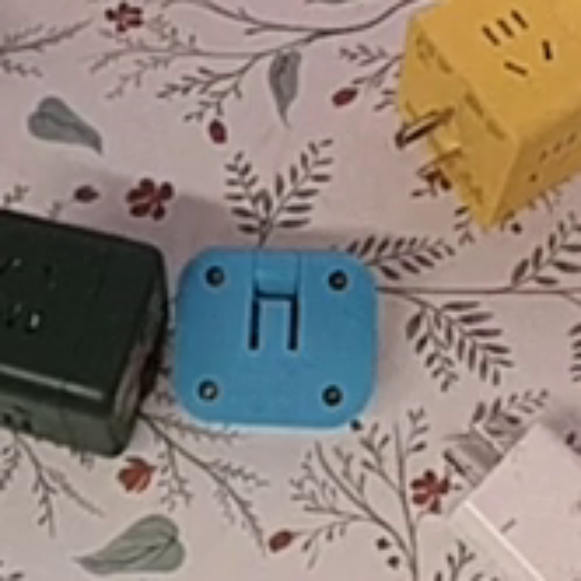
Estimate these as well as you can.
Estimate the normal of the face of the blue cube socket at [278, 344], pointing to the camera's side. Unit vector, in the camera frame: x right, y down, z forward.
(0.05, -0.13, -0.99)
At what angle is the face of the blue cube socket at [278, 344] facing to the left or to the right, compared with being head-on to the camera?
2° right.
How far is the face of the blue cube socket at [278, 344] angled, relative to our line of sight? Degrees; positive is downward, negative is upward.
-5
